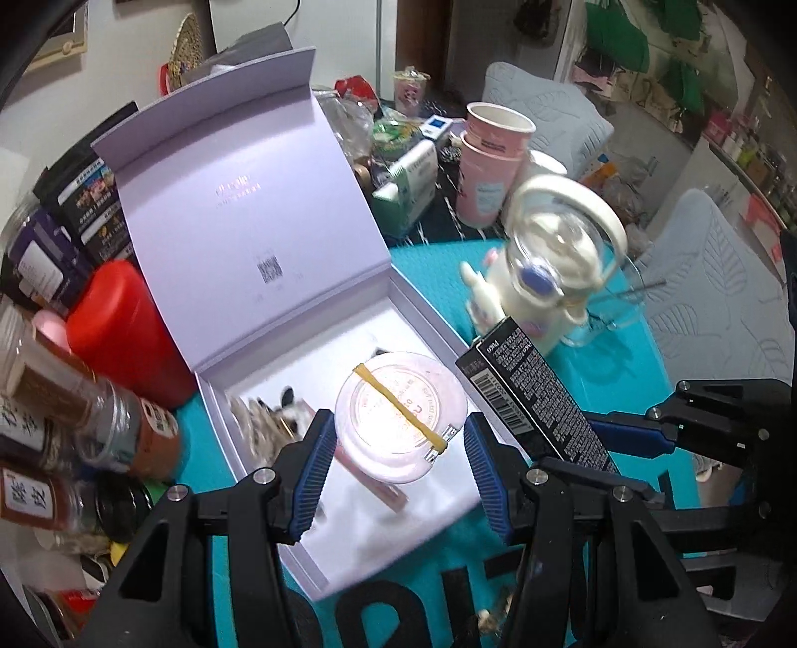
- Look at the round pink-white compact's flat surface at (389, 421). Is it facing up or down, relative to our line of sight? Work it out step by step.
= Normal (right, down, forward): x=0.08, y=-0.48, z=-0.88
Result: Up.
